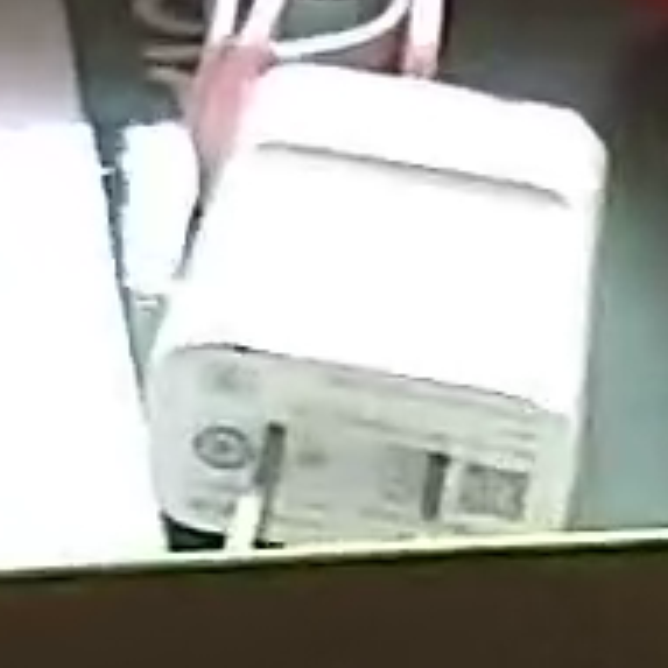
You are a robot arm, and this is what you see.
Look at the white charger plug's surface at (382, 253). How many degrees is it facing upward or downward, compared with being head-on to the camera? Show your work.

Normal (right, down, forward): x=0.12, y=-0.73, z=-0.67
Result: up by 50 degrees

